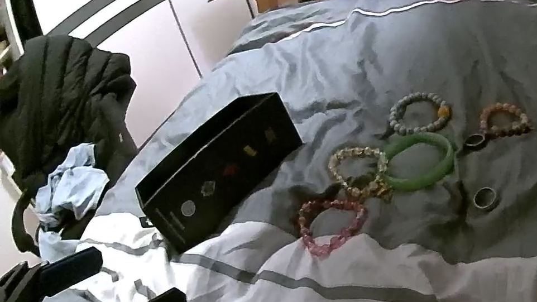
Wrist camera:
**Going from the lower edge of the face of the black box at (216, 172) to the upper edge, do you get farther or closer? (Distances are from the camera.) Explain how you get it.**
Normal (right, down, forward): (0.42, 0.10, -0.90)
Result: Closer.

